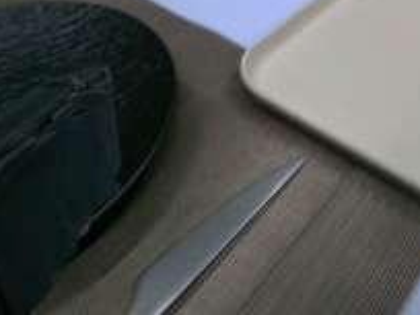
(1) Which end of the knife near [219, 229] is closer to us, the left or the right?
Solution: left
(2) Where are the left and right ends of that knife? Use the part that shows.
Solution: [126, 314] and [299, 156]
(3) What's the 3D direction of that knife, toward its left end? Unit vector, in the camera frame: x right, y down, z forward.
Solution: [-0.75, 0.59, -0.30]
